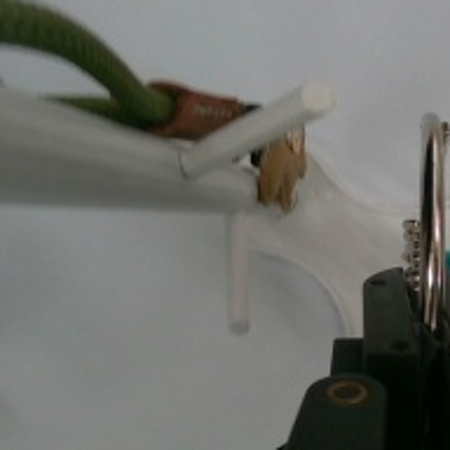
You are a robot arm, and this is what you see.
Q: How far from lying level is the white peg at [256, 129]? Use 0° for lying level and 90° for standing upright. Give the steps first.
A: Ends: right [331, 92]; left [180, 167]
Axis, left to right (right, down, forward): (0.55, -0.19, -0.81)
Up: (-0.37, 0.02, -0.93)
Result: 33 degrees
